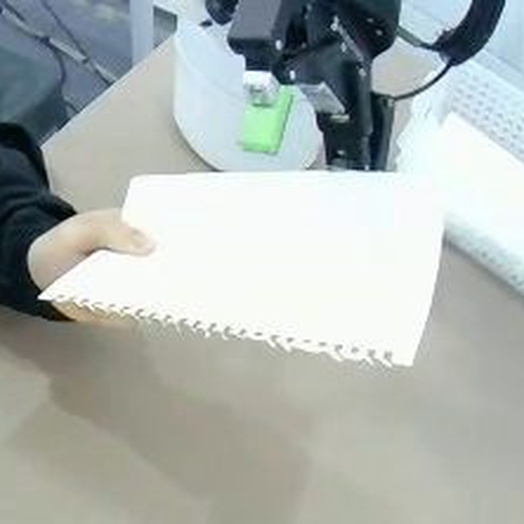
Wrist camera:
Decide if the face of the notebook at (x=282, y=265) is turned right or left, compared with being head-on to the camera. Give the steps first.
Normal (right, down, forward): (-0.28, -0.74, -0.62)
Result: Left
